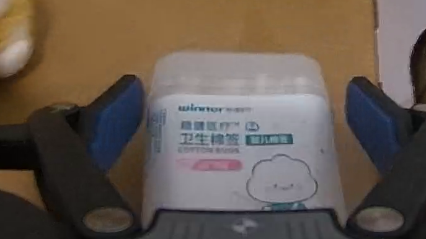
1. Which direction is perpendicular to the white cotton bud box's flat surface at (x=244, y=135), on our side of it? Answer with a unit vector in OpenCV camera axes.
(0.06, -0.50, -0.87)
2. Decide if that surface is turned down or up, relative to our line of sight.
Up.
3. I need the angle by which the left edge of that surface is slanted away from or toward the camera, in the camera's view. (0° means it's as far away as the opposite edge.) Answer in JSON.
{"direction": "toward", "degrees": 7}
